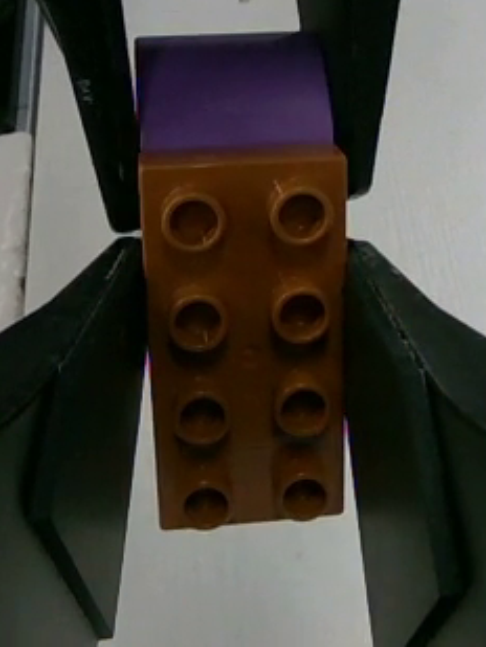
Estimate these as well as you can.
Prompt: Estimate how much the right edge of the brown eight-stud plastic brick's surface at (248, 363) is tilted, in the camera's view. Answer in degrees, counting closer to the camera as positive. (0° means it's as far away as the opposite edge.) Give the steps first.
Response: Normal (right, down, forward): (0.02, 0.39, -0.92)
Result: -2

